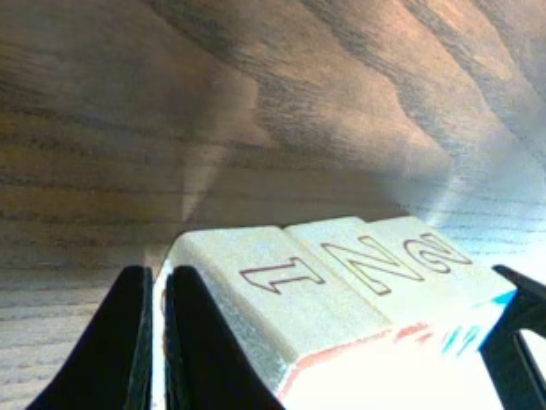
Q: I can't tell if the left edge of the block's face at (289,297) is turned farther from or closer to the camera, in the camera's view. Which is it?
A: closer
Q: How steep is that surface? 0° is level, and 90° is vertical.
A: 90 deg
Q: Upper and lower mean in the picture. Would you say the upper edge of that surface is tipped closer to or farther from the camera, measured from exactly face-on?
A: farther
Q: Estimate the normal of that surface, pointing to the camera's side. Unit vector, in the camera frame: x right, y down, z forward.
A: [0.40, -0.83, -0.38]
